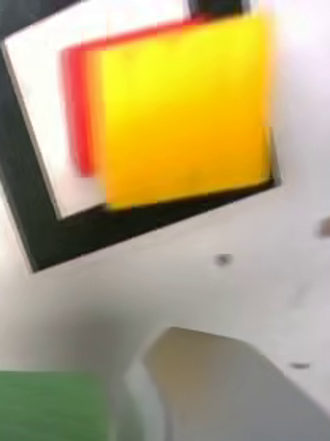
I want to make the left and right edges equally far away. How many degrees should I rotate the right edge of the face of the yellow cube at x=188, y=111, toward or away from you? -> turn it 14° toward me
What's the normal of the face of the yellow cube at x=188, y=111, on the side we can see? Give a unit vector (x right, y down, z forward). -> (0.22, 0.23, -0.95)
